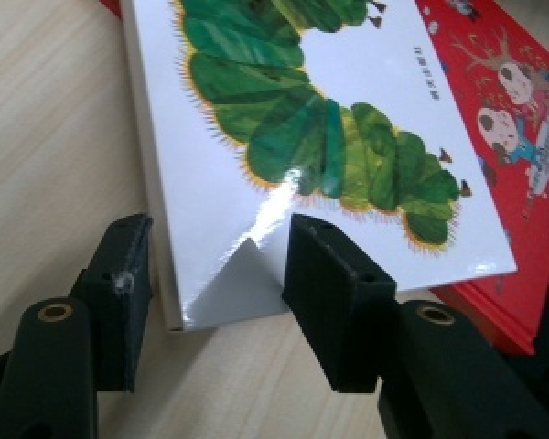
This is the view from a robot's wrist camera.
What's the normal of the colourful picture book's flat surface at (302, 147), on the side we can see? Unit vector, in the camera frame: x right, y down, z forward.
x=0.48, y=-0.27, z=-0.84

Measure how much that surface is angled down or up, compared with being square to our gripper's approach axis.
34° up

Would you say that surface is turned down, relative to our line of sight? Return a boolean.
false

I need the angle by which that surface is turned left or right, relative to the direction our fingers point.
19° right

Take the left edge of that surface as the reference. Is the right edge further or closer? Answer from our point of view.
further

